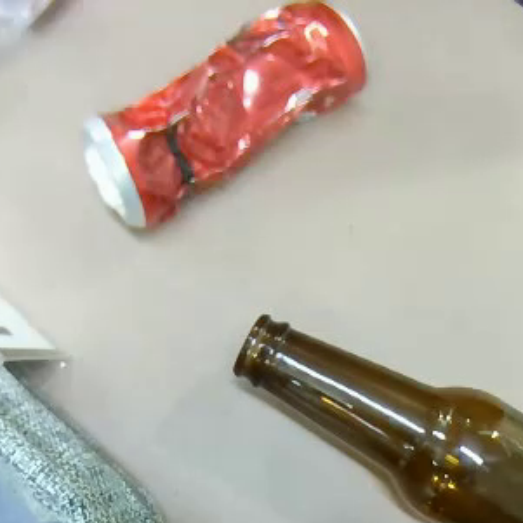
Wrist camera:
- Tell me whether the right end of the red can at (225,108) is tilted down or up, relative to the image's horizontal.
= up
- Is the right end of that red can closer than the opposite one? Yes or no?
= no
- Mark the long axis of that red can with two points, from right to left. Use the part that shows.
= (356,30) and (101,196)
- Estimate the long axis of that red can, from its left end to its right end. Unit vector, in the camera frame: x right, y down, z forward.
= [0.75, -0.60, 0.28]
